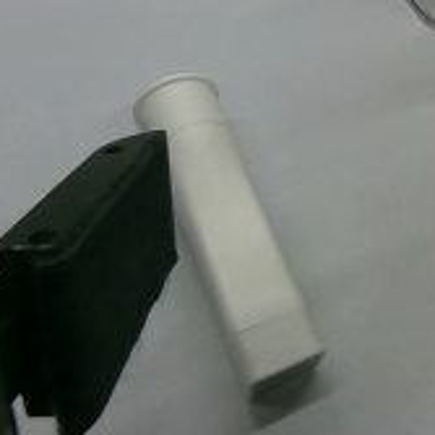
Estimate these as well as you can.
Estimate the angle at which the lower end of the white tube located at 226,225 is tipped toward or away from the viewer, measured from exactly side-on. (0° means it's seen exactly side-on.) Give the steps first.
Ends: lower 287,381; upper 169,77
Axis, upper to lower (right, down, forward): x=0.33, y=0.84, z=-0.42
Result: toward by 26°

